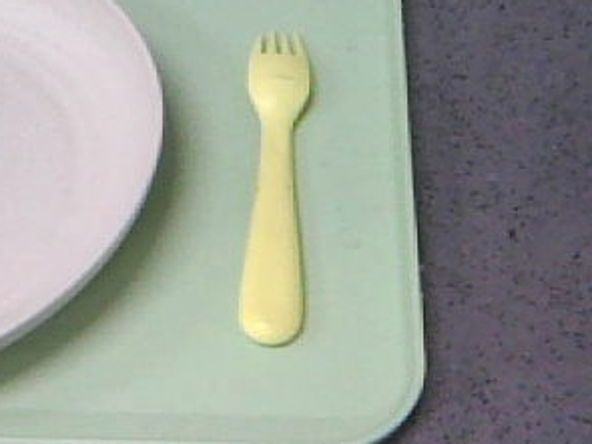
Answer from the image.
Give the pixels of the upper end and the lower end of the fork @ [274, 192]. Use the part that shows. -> [281, 33] and [268, 344]
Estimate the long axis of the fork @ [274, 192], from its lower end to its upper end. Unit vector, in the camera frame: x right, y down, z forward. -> [0.02, -0.77, 0.64]
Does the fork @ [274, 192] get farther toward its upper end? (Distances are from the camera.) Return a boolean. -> True
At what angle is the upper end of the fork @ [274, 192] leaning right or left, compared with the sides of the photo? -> Right by 2 deg.
